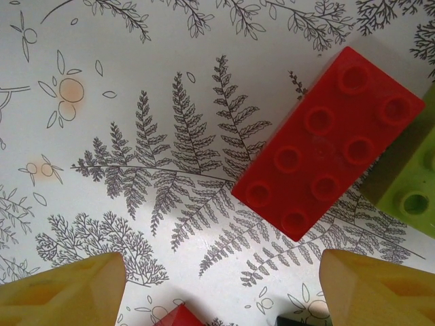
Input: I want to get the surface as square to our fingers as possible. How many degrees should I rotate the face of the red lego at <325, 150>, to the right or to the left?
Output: Turn it 13° right.
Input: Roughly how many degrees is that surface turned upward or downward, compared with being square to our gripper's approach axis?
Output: 14° up.
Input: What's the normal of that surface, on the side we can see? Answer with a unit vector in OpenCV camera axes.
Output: [-0.22, 0.18, -0.96]
